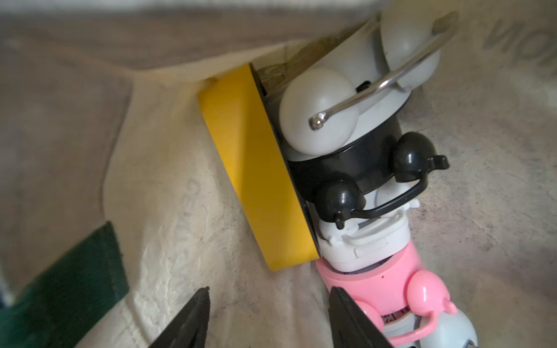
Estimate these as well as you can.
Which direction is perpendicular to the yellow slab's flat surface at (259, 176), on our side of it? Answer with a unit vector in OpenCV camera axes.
(-0.10, 0.27, -0.96)
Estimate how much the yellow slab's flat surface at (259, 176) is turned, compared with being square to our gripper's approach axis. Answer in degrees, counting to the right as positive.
-8
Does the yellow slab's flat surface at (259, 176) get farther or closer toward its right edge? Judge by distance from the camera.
Closer.
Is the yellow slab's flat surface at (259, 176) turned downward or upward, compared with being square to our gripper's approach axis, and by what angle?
Upward by 8°.
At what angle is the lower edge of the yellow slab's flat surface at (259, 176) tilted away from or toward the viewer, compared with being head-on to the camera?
Away from the viewer by 17°.
